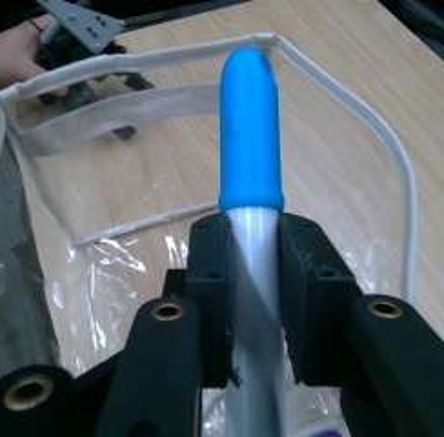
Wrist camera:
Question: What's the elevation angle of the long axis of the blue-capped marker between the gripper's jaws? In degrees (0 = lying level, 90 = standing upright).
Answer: 13 degrees

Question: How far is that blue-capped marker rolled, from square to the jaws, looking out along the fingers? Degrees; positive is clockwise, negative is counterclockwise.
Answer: 2

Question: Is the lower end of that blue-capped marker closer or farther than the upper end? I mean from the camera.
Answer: closer

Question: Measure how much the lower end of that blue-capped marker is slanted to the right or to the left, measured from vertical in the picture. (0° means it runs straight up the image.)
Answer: 0 degrees

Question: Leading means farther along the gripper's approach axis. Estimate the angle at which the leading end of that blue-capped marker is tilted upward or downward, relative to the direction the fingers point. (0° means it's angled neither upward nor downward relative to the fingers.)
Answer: 55 degrees up

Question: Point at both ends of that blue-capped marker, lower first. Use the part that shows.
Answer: [249, 210] and [249, 47]

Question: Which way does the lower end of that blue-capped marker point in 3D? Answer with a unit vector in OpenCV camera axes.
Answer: [-0.02, 0.95, -0.30]

